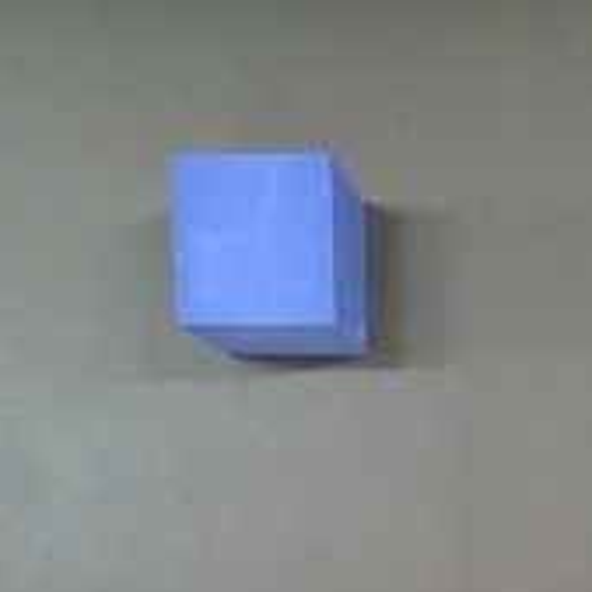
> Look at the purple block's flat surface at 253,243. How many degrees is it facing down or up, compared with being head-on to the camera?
15° up
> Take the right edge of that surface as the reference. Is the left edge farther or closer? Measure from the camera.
farther
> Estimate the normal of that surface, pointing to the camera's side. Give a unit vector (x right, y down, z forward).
(-0.25, -0.22, -0.94)
